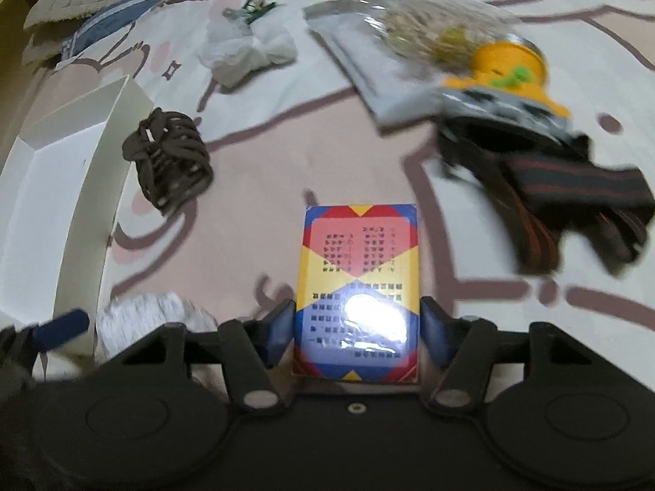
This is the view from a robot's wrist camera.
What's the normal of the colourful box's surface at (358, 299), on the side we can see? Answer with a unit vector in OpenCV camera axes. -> [-0.18, -0.33, -0.93]
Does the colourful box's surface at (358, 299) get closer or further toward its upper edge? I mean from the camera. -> further
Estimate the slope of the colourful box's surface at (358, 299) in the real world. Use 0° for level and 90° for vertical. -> 8 degrees
